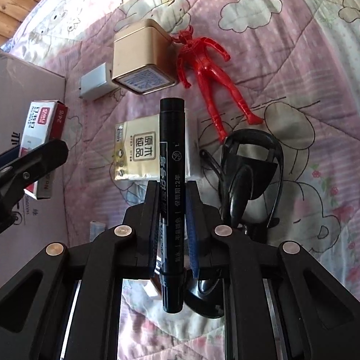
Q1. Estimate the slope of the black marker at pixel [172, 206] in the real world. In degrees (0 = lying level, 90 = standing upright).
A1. 5°

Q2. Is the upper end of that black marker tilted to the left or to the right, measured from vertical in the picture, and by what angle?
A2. 0°

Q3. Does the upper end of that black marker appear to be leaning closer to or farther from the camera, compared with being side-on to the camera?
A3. Closer

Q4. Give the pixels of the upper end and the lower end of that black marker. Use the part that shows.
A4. [171, 97] and [172, 313]

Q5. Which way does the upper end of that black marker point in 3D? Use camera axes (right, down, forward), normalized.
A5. x=-0.01, y=-1.00, z=-0.10

